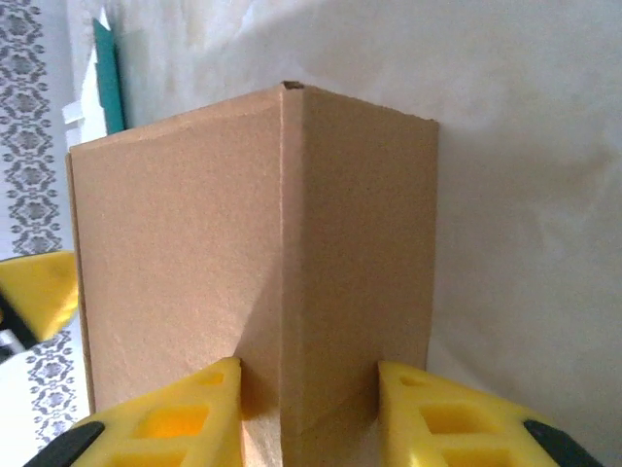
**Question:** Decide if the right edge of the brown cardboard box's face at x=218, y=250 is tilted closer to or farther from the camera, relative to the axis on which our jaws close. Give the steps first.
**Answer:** Normal (right, down, forward): [-0.72, 0.09, -0.69]
Line between the fingertips: [1.00, 0.00, 0.00]
Result: closer

